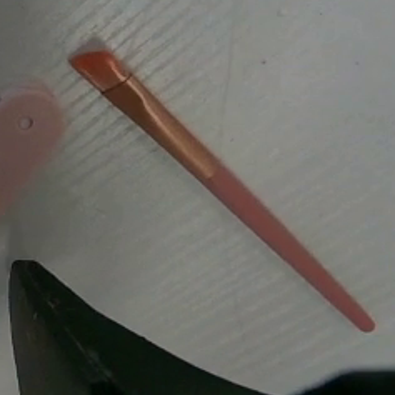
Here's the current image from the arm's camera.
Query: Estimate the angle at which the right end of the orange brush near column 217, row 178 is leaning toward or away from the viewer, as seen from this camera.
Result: 39° away
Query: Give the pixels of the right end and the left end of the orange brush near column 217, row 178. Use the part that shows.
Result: column 373, row 330 and column 81, row 48
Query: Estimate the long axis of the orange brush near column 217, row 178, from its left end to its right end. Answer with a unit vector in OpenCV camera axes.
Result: (0.57, 0.57, 0.59)
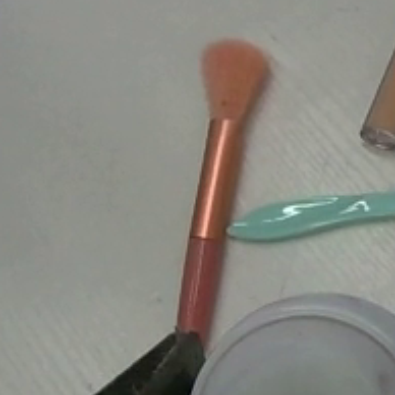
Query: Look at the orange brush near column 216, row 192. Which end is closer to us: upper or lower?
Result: Lower
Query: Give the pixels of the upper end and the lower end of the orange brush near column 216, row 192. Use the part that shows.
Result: column 242, row 41 and column 190, row 341
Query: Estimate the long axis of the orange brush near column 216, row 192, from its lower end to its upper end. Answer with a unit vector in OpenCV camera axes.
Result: (0.17, -0.96, 0.21)
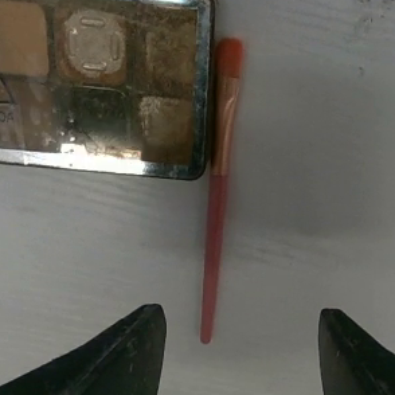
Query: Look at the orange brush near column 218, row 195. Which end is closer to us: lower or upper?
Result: Upper
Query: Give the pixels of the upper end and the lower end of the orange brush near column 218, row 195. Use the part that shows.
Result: column 232, row 38 and column 204, row 343
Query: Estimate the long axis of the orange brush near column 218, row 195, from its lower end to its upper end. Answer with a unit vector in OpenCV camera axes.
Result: (0.07, -0.90, -0.42)
